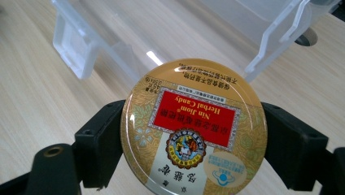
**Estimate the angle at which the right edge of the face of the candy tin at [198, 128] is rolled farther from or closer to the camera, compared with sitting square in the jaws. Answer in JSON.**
{"direction": "none", "degrees": 0}

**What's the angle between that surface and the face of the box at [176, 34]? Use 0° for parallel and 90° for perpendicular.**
12°.

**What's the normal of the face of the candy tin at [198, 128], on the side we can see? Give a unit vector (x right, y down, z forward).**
(0.00, -0.20, -0.98)

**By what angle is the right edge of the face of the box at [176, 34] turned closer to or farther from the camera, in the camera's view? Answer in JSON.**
{"direction": "farther", "degrees": 4}

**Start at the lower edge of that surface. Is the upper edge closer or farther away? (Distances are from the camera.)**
Farther away.

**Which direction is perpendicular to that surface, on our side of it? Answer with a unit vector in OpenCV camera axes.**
(0.03, -0.40, -0.92)

